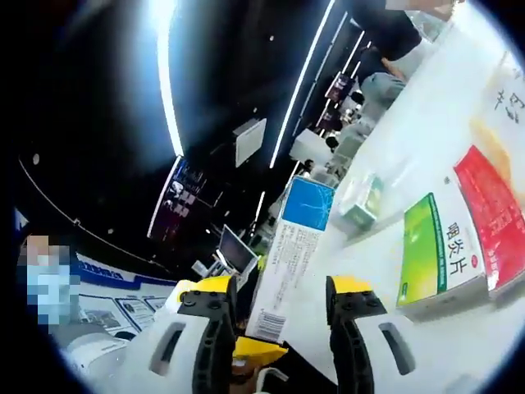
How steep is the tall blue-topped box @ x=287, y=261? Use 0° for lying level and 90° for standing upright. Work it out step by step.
Ends: upper x=312, y=180; lower x=258, y=338
Axis, lower to upper (right, down, forward): x=0.32, y=-0.94, z=0.11
Up: x=-0.80, y=-0.57, z=0.19
Result: 17°.
